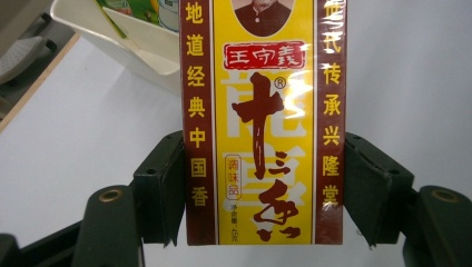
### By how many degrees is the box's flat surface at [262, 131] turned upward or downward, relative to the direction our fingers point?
10° upward

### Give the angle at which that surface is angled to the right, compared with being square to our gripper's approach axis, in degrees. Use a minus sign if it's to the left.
-1

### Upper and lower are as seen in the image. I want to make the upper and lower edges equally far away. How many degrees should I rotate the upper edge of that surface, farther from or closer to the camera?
turn it 7° farther from the camera

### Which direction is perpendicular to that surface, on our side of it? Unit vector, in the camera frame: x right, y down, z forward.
x=-0.03, y=0.12, z=-0.99

